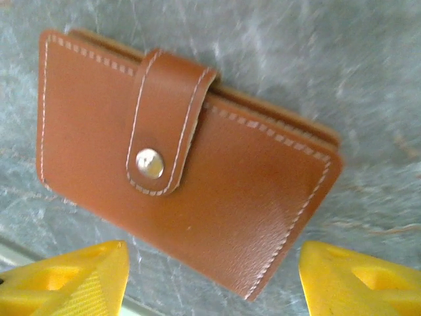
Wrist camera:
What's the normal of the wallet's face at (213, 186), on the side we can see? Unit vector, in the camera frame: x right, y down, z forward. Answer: [-0.30, 0.40, -0.87]
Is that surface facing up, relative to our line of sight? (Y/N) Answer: N
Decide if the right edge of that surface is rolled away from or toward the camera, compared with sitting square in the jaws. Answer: Toward
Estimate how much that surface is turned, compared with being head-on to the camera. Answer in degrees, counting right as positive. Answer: -20
